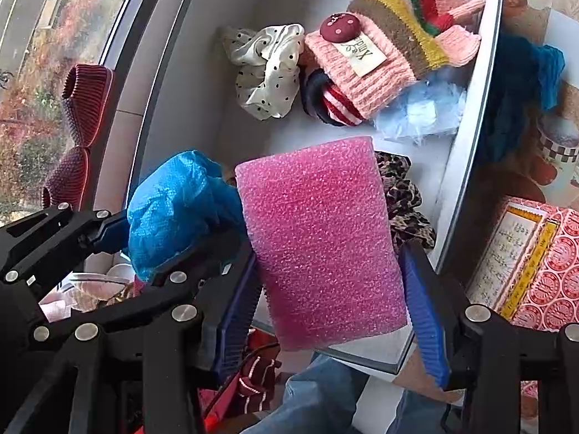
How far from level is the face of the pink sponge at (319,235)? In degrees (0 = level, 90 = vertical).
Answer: 9°.
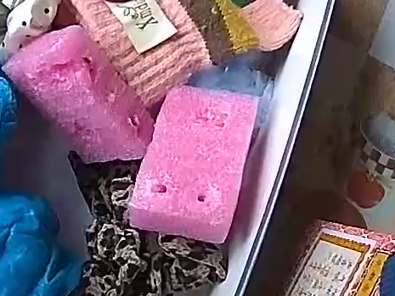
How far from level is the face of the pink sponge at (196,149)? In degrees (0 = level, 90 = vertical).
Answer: 34°.
